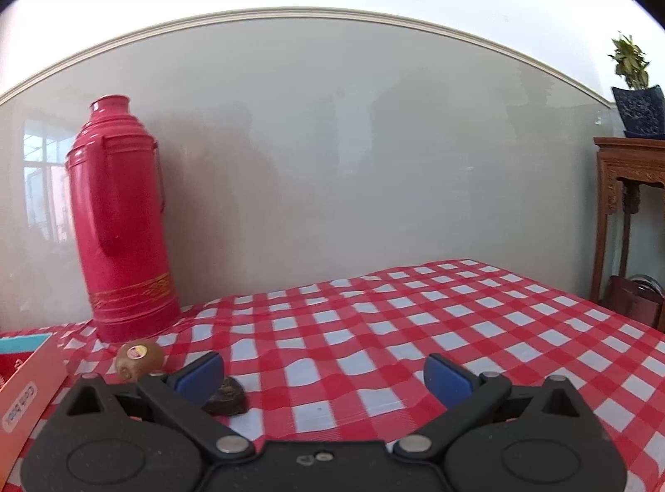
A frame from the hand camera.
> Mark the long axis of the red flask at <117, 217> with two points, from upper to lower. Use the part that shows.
<110, 95> and <144, 338>
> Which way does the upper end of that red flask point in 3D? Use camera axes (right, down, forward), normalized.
(-0.07, -0.98, -0.19)
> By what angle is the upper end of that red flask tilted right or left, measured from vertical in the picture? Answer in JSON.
{"direction": "left", "degrees": 8}
